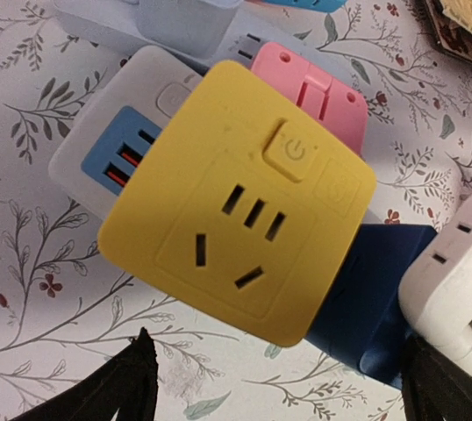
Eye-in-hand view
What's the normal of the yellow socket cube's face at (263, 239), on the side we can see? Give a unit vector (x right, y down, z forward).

(0.24, 0.06, -0.97)

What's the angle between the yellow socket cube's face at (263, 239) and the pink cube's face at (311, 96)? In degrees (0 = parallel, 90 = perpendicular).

8 degrees

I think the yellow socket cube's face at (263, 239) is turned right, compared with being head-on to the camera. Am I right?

yes

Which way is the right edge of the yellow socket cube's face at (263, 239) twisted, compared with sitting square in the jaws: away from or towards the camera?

away

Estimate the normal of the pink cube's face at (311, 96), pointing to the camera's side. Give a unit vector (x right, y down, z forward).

(0.31, -0.07, -0.95)

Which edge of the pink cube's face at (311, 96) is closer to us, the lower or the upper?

lower

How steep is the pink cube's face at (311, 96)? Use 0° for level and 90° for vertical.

3 degrees

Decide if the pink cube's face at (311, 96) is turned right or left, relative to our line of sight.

right

